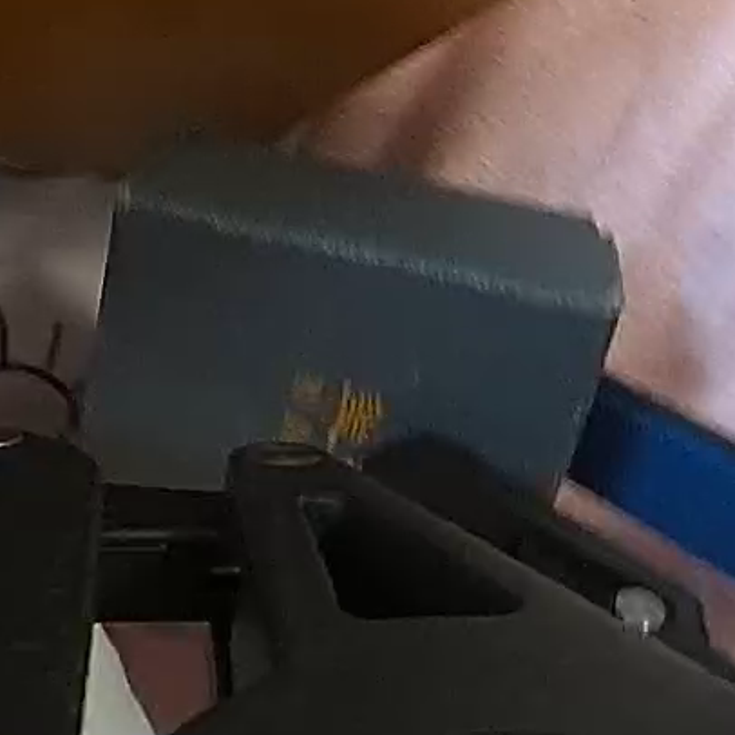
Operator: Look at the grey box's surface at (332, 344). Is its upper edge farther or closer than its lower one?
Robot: closer
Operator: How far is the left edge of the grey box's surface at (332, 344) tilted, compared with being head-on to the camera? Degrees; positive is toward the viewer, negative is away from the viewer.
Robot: -7
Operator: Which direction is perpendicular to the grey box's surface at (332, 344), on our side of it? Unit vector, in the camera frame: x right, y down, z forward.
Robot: (-0.08, 0.42, -0.91)
